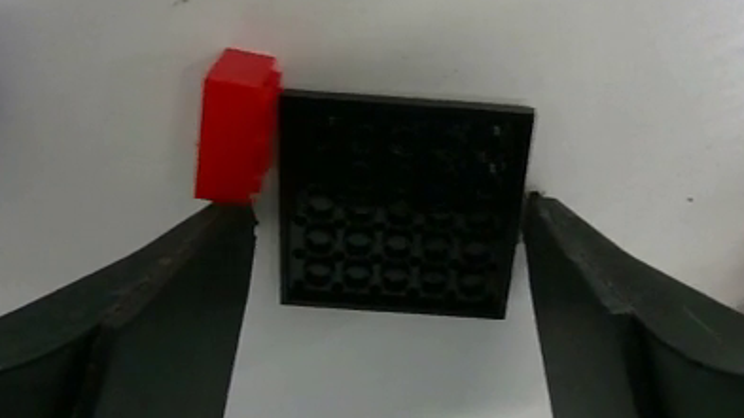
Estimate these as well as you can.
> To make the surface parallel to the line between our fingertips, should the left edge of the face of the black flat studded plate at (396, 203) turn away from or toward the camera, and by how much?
turn it 1° toward the camera
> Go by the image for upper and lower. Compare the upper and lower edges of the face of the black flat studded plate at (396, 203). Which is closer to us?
the upper edge
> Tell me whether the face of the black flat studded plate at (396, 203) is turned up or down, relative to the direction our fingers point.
up
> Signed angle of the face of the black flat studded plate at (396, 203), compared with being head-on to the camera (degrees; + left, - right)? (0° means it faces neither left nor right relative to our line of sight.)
3
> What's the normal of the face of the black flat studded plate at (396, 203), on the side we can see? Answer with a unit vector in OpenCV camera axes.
x=-0.08, y=0.50, z=-0.86
